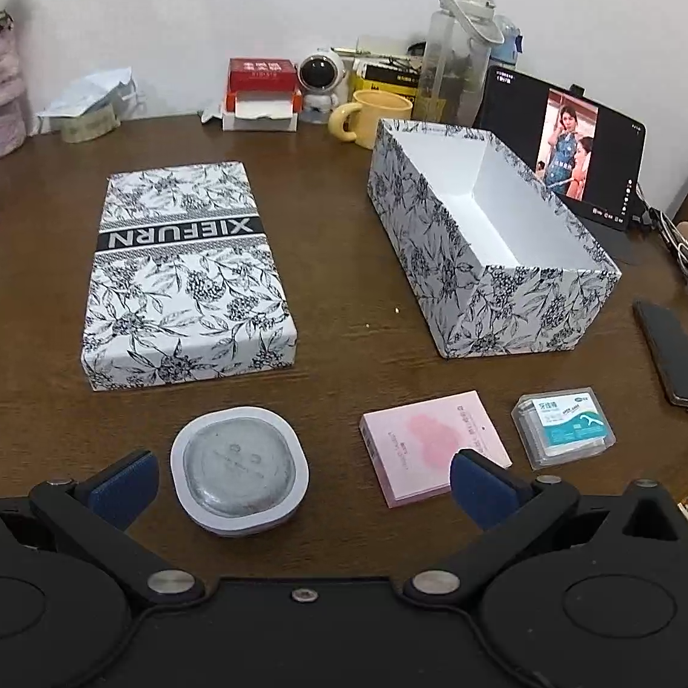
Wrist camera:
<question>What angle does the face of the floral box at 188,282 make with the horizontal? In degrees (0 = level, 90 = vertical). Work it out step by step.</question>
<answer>Normal (right, down, forward): x=0.16, y=-0.66, z=-0.74
Up: x=0.15, y=-0.66, z=-0.74
Result: 0°.</answer>
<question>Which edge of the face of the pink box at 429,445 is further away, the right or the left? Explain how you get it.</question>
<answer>Normal (right, down, forward): x=0.15, y=-0.65, z=-0.75
Result: The right edge.</answer>
